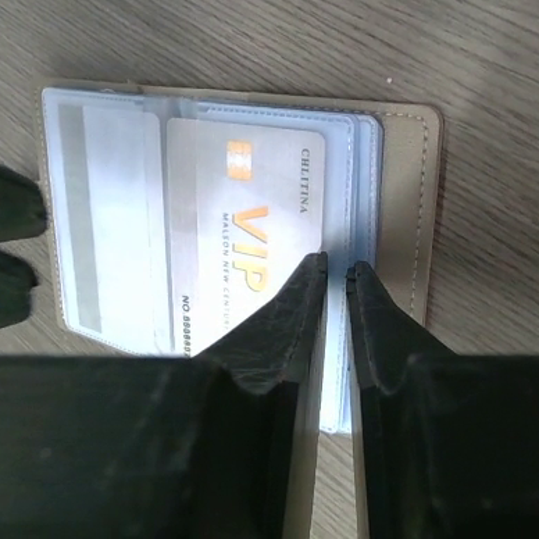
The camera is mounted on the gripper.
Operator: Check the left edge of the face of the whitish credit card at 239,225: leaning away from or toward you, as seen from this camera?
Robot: Away.
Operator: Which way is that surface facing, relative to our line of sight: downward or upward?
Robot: Down.
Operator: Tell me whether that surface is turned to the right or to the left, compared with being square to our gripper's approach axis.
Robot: Left.
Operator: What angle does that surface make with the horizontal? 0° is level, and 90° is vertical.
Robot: 2 deg.
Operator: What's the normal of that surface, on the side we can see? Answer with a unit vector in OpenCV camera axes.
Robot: x=-0.55, y=0.28, z=-0.79
